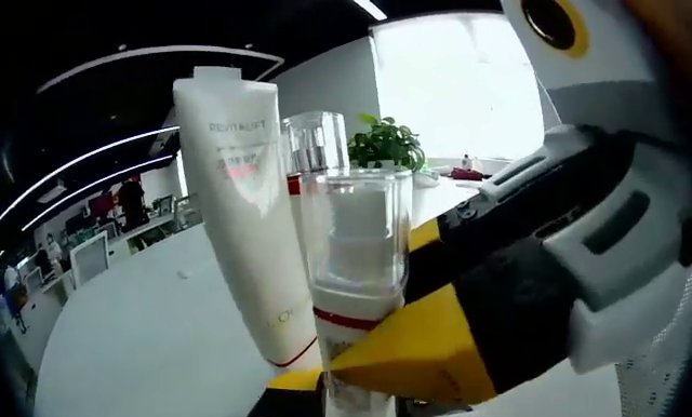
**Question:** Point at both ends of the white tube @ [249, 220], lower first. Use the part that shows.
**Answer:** [299, 372] and [230, 65]

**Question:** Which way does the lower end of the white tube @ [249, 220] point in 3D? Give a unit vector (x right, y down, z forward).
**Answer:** x=0.15, y=0.98, z=0.12

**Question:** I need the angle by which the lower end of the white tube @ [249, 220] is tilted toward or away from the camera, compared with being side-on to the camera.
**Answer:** 8 degrees away

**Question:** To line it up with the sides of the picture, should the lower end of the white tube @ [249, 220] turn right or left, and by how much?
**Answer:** turn it 13 degrees left

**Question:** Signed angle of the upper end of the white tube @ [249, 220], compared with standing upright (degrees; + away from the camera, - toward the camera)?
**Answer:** 5

